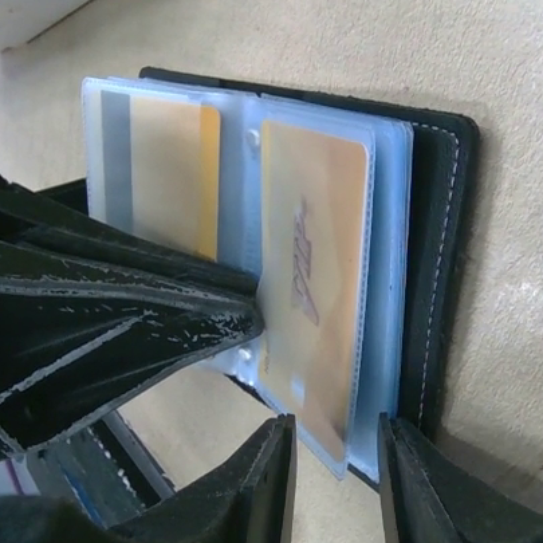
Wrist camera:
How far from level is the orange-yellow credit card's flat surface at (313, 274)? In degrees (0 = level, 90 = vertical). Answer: 6 degrees
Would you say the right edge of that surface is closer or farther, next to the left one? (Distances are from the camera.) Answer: Closer
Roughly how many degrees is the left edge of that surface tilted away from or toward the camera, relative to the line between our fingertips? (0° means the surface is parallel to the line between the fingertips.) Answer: 53 degrees away from the camera
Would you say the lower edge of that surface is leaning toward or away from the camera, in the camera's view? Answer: Away from the camera
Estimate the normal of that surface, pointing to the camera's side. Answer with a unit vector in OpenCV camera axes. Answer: [-0.86, 0.14, -0.49]
